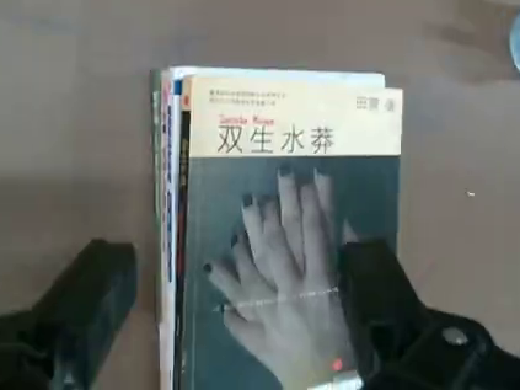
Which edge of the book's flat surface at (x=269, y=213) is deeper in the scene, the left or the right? Right.
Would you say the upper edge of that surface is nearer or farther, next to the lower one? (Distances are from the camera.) Nearer.
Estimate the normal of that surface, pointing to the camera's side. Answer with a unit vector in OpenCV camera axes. (0.39, 0.12, -0.91)
